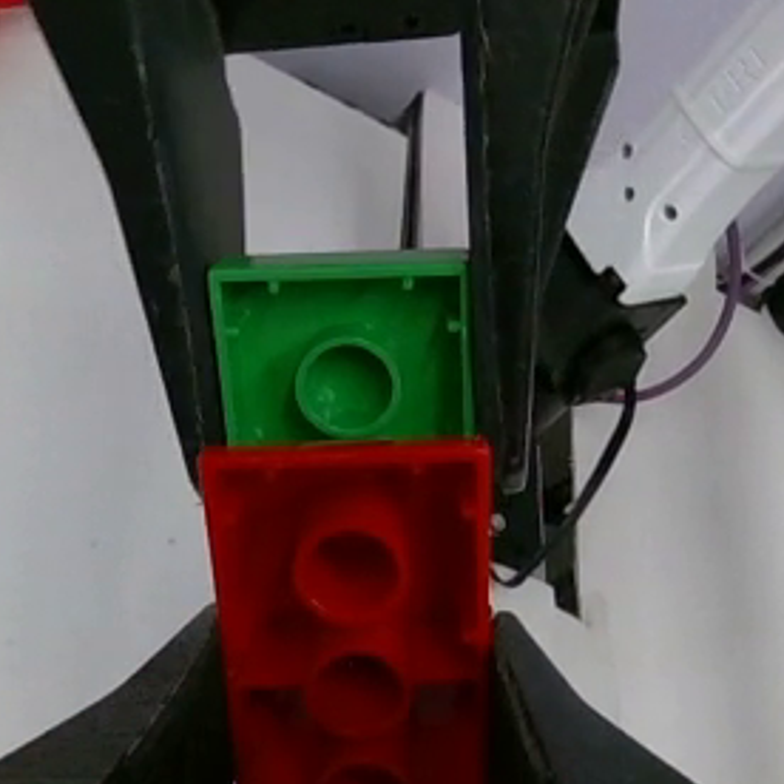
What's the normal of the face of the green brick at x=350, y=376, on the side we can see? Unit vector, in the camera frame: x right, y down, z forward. (-0.04, 0.15, -0.99)
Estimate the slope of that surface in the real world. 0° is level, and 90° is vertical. 58°
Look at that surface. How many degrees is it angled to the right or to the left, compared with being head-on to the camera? left by 4°
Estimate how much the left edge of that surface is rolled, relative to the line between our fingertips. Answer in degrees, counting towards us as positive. -1
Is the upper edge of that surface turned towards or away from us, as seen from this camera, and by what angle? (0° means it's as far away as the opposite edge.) towards by 8°
